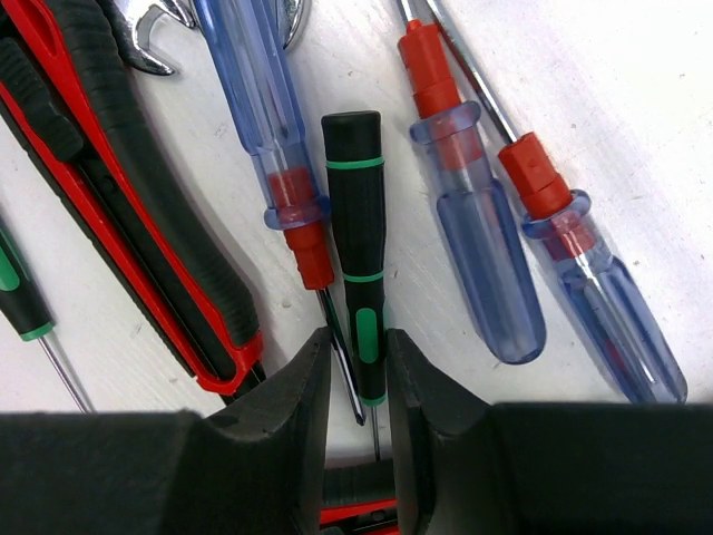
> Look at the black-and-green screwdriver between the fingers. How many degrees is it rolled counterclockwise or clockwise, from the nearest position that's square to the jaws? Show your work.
Ends: upper (350,112); lower (377,458)
Axis, lower to upper (right, down, forward): (-0.08, -0.92, -0.38)
Fingers: (0.00, -0.74, 0.67)
Result: 4 degrees counterclockwise
